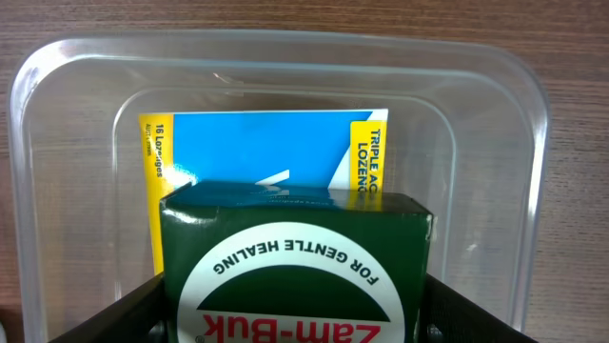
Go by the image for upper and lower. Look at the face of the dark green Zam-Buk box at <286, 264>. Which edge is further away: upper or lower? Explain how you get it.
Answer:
Normal (right, down, forward): [-0.03, 0.14, -0.99]
Result: the lower edge
